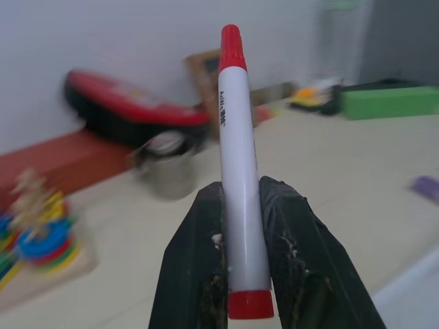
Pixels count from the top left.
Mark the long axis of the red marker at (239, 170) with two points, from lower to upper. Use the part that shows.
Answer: (251, 319) and (227, 25)
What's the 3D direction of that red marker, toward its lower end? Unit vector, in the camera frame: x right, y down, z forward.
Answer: [0.03, 0.85, -0.52]
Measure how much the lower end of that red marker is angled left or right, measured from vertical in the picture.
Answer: 5° right
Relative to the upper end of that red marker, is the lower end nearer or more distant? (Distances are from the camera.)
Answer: nearer
